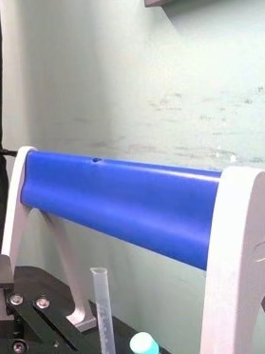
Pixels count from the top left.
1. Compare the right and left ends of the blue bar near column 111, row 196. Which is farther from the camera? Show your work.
Ends: left column 24, row 170; right column 215, row 228
Axis, right to left (right, down, forward): x=-0.70, y=-0.15, z=0.70
Result: The left end.
